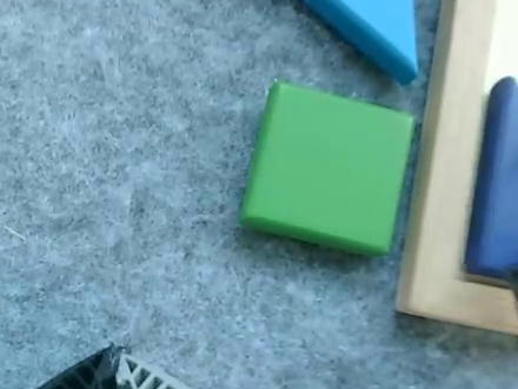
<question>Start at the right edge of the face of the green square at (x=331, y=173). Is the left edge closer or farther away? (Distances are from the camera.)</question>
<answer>closer</answer>
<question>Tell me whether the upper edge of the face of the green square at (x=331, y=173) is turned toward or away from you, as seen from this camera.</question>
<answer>away</answer>
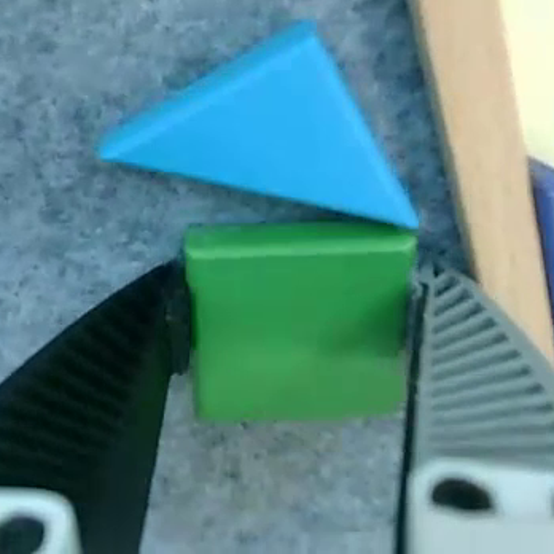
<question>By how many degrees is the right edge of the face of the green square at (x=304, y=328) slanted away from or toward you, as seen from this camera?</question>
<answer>away by 6°</answer>
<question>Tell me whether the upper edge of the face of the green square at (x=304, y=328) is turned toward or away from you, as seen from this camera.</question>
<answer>toward</answer>
